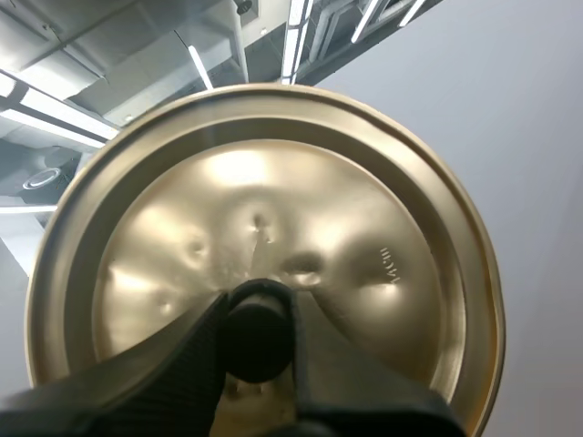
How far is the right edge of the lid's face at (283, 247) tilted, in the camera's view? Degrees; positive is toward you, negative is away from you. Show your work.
Normal (right, down, forward): (-0.07, -0.07, -1.00)
Result: 5

